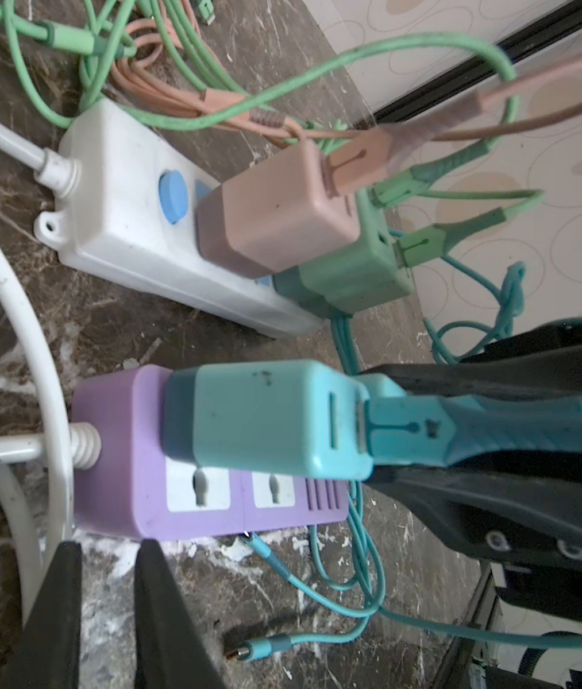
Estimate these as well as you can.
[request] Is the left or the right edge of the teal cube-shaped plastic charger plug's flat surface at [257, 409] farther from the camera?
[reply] The left edge
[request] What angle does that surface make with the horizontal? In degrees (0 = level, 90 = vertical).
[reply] 78°
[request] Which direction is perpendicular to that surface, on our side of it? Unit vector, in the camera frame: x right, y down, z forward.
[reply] [-0.22, -0.19, -0.96]
